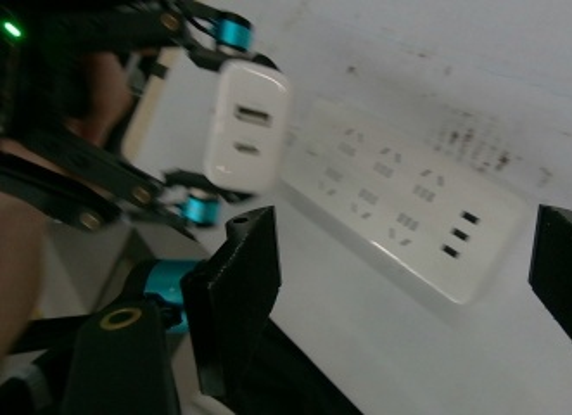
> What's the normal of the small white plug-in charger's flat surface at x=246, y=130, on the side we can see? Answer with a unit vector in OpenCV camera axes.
[0.25, 0.19, -0.95]
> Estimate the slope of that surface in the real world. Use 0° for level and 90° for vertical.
60 deg
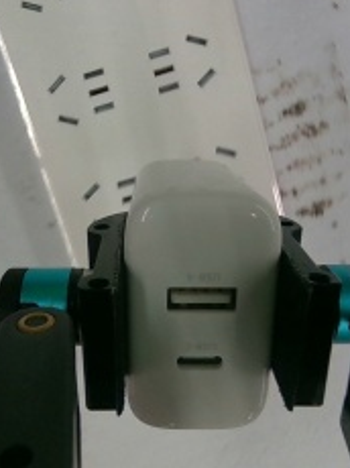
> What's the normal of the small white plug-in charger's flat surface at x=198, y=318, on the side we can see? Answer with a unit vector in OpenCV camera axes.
[0.06, 0.29, -0.96]
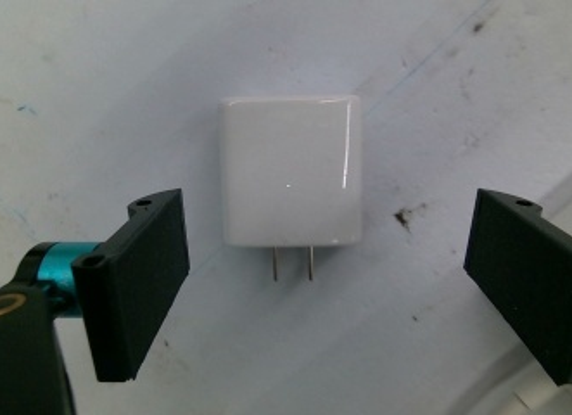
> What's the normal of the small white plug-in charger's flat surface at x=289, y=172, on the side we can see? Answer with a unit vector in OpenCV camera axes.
[-0.04, 0.11, -0.99]
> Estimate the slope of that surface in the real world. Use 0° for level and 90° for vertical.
1 deg
